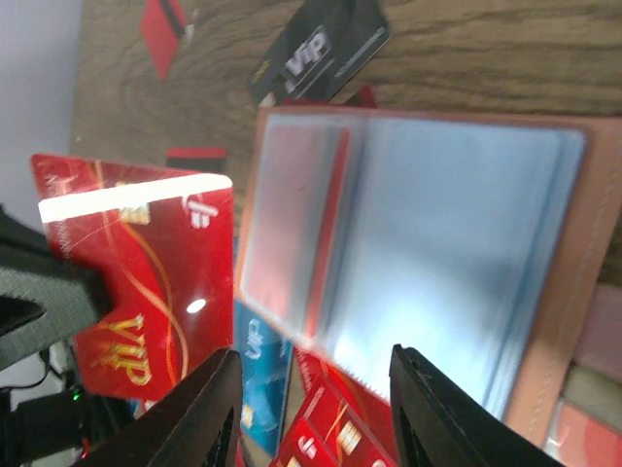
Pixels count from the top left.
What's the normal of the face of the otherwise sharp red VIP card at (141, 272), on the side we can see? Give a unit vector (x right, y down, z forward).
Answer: x=-0.10, y=0.41, z=-0.91
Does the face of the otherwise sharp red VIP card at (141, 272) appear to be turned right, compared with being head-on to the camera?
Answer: No
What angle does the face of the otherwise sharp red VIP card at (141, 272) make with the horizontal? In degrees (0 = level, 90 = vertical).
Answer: 46°
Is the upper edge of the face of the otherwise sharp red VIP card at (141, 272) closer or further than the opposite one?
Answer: Closer
